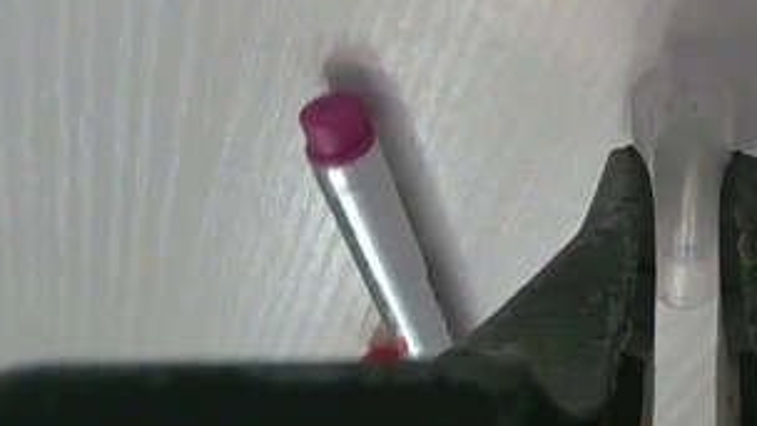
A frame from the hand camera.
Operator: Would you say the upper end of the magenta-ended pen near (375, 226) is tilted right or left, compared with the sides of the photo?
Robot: left
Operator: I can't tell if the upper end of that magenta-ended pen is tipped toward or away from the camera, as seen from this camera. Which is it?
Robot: toward the camera
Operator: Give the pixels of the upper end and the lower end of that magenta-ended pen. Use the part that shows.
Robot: (320, 96) and (430, 356)
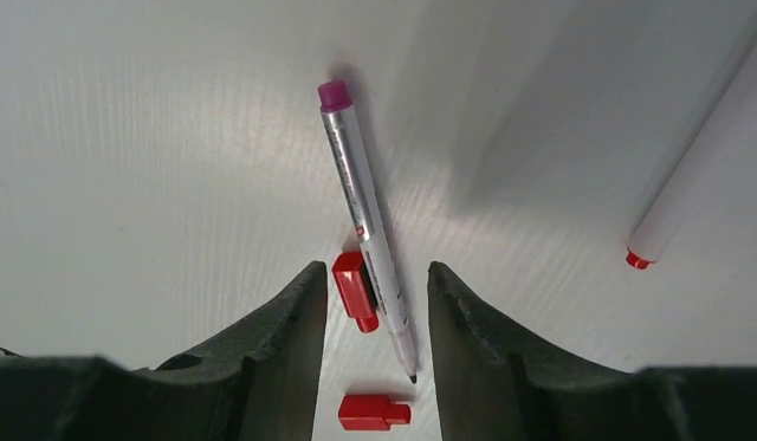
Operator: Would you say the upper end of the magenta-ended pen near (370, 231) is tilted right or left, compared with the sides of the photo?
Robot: left
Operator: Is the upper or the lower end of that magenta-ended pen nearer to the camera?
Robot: the upper end
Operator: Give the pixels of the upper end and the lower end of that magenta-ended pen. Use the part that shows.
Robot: (327, 82) and (414, 382)
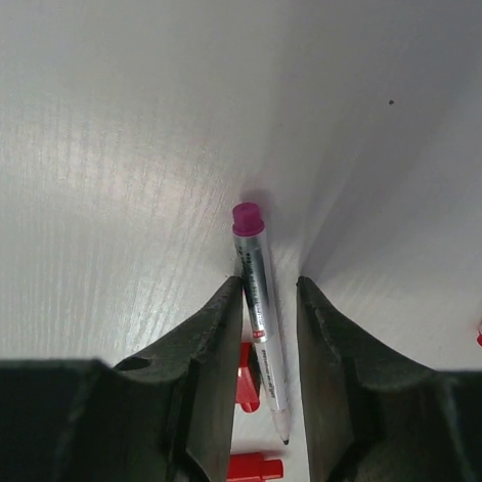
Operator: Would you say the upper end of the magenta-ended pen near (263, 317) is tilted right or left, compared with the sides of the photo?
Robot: left
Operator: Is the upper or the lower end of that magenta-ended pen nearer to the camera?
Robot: the upper end
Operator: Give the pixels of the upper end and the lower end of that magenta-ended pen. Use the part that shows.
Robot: (245, 202) and (284, 444)
